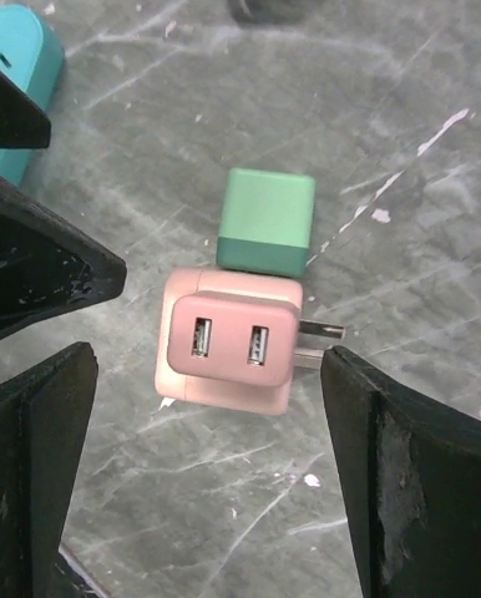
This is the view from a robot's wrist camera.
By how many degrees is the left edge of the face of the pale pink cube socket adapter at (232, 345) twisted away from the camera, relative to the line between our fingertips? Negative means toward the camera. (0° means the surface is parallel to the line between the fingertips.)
7
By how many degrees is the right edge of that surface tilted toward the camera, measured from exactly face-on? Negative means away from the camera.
7
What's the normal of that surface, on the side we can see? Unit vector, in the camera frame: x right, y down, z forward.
[-0.10, 0.04, -0.99]
